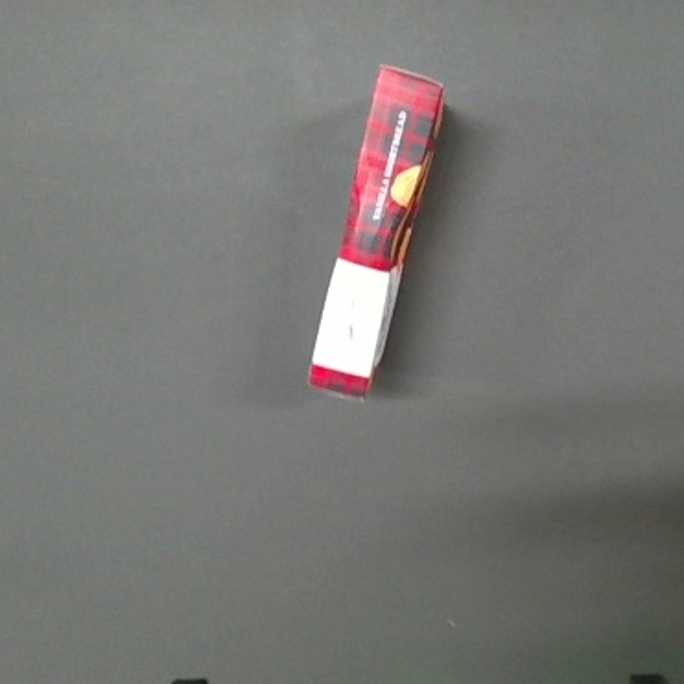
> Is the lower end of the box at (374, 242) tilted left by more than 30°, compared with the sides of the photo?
no
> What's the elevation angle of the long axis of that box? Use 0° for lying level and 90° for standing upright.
5°
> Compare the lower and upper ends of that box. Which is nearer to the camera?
upper
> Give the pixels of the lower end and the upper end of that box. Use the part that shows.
(336, 392) and (417, 76)
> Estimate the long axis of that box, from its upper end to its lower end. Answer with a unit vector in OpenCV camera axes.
(-0.24, 0.92, 0.31)
